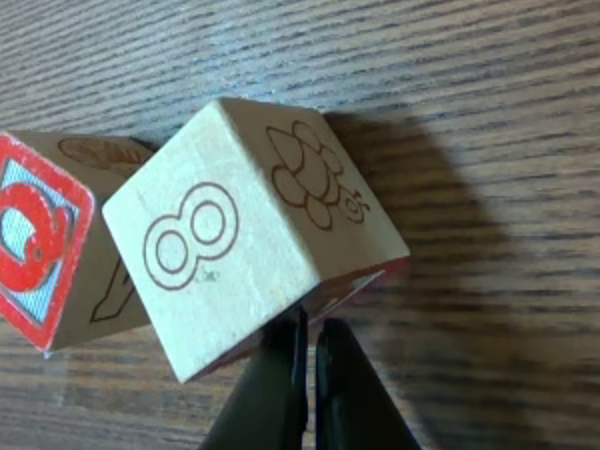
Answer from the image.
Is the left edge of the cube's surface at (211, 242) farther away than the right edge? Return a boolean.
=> True
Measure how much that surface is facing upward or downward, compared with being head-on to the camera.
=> Downward by 8 degrees.
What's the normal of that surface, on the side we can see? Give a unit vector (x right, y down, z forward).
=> [-0.52, 0.10, -0.85]
